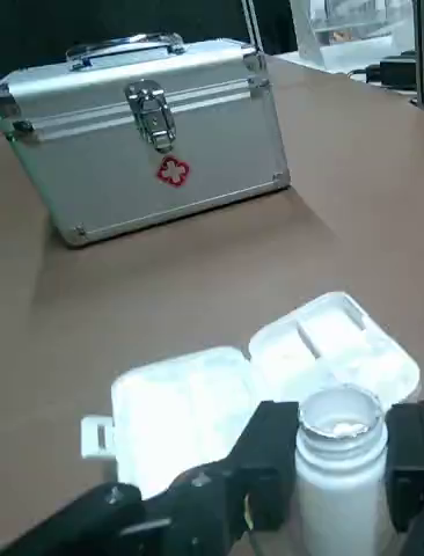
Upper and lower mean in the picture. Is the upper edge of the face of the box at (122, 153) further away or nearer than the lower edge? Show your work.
Normal (right, down, forward): x=0.18, y=0.47, z=-0.87
Result: nearer
